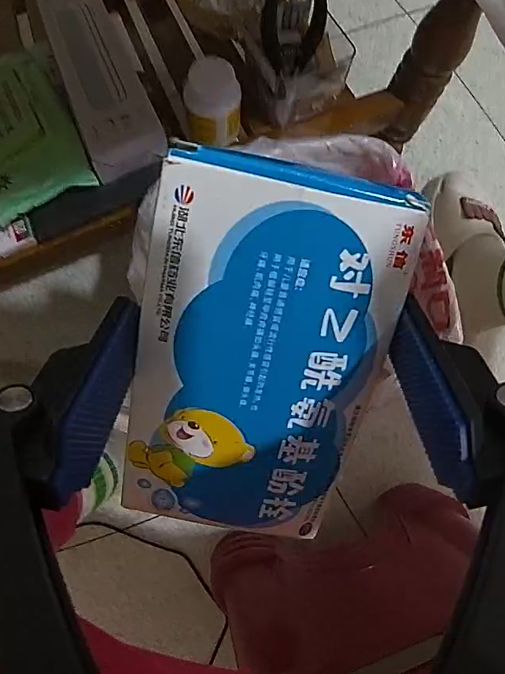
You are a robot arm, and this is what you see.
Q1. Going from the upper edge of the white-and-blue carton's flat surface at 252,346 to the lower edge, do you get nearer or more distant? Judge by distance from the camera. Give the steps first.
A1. Normal (right, down, forward): (-0.04, 0.44, -0.90)
Result: More distant.

